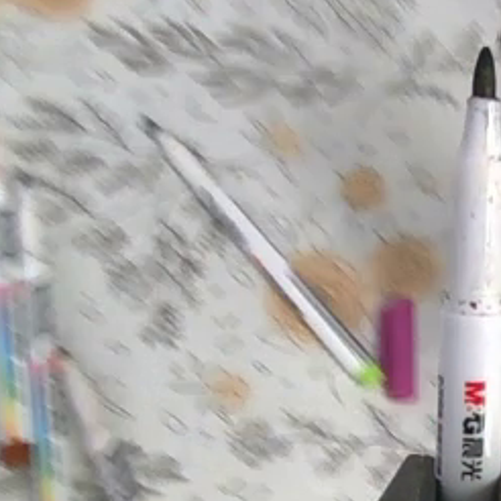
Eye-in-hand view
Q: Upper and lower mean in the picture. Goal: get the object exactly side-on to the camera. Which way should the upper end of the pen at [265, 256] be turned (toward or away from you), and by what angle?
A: Turn it 12 degrees toward me
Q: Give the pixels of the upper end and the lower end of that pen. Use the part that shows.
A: [145, 117] and [376, 384]
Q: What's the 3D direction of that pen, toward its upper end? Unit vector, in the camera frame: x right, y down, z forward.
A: [-0.63, -0.75, 0.21]
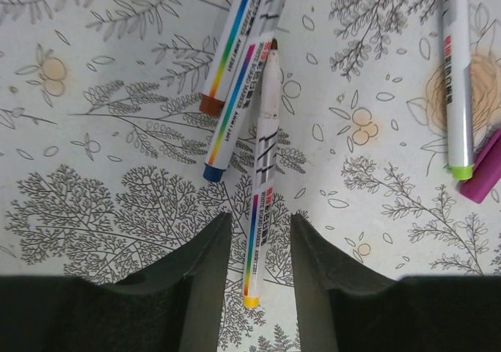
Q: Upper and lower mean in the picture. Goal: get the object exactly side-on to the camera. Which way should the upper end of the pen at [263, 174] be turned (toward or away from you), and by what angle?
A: Turn it 15 degrees away from me
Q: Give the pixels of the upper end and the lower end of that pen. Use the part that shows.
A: [275, 39] and [252, 308]
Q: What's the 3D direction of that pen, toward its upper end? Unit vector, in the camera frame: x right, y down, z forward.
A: [0.07, -0.97, -0.23]
